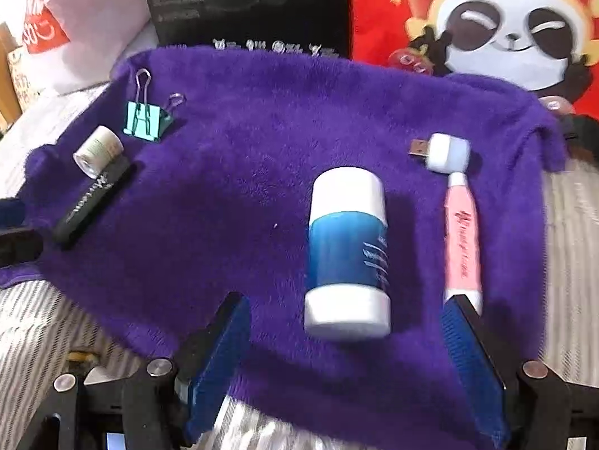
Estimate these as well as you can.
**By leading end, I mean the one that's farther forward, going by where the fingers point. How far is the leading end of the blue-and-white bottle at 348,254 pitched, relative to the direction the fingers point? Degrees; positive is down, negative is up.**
-42

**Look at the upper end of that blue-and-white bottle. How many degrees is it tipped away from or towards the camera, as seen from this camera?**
27 degrees away from the camera

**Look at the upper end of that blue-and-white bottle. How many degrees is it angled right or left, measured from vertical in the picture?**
3 degrees right

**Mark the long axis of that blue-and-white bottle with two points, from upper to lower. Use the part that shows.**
353,167 and 343,341

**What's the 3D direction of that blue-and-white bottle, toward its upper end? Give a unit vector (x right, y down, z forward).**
x=0.13, y=-0.86, z=0.50

